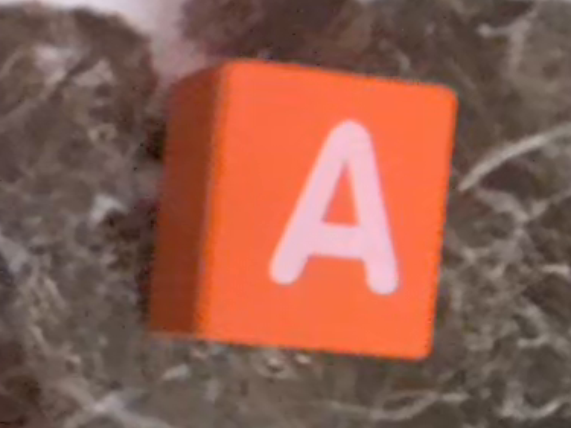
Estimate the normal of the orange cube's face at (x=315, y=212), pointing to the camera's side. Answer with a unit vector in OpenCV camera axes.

[0.48, -0.07, -0.87]

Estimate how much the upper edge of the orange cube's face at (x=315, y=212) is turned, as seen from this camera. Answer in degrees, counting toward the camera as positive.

-5

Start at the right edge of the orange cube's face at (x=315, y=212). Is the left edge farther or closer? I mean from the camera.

closer

